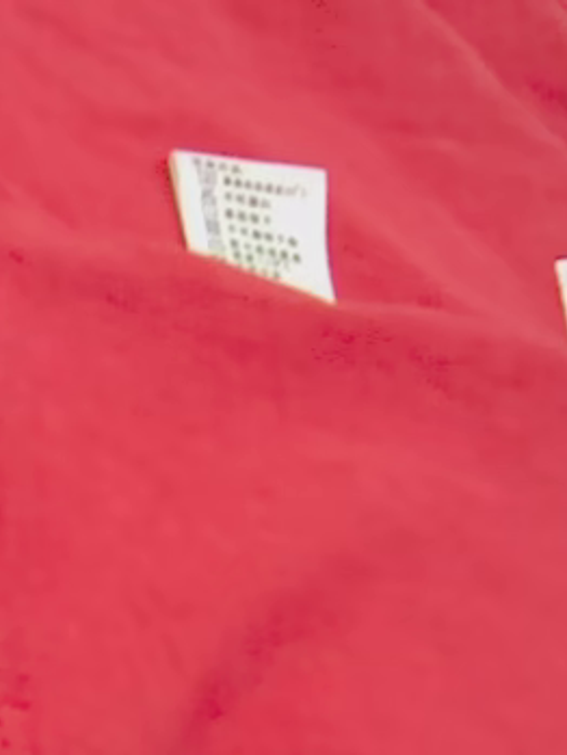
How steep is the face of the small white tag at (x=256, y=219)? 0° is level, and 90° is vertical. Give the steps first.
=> Normal (right, down, forward): (0.56, -0.59, -0.58)
Up: (0.58, -0.58, -0.58)
Result: 1 degree
